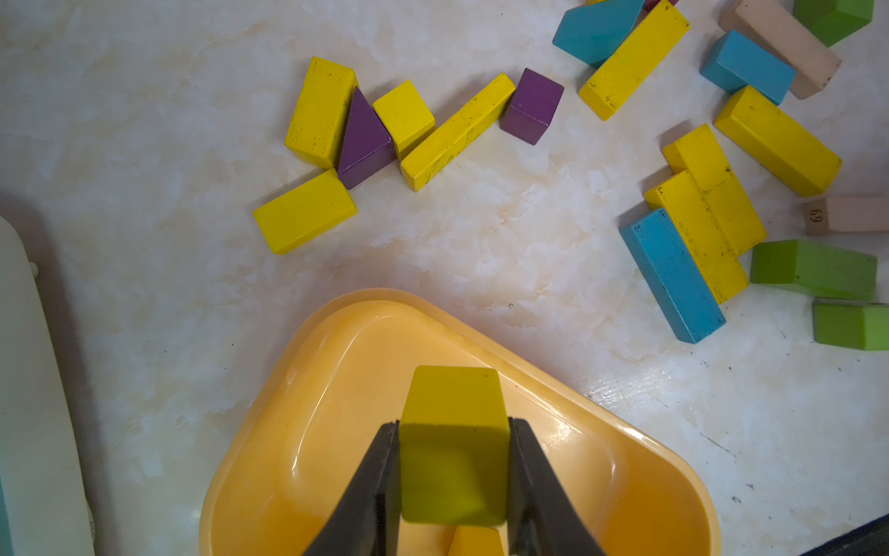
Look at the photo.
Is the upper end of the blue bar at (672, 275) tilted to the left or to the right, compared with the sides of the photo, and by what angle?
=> left by 29°
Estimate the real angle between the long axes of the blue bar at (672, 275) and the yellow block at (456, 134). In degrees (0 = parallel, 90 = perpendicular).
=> 78°
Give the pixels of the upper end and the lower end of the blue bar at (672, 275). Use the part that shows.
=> (639, 218) and (707, 339)
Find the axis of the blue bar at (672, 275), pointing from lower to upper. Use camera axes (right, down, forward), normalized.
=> [-0.50, -0.87, 0.00]
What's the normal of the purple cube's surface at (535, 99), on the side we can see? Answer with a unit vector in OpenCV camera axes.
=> [0.04, -0.02, -1.00]
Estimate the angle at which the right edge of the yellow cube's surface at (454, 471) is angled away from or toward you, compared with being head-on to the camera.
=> toward by 2°
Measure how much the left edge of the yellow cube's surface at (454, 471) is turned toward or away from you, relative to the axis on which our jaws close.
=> away by 3°
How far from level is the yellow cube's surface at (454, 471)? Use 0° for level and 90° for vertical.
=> 10°
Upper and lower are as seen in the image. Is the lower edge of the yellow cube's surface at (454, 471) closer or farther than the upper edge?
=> farther
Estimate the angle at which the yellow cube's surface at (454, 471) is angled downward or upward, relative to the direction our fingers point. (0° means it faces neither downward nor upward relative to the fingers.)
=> up by 23°
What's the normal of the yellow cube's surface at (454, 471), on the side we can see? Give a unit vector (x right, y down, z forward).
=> [-0.06, 0.11, -0.99]
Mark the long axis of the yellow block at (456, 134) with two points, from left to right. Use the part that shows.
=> (406, 180) and (513, 83)
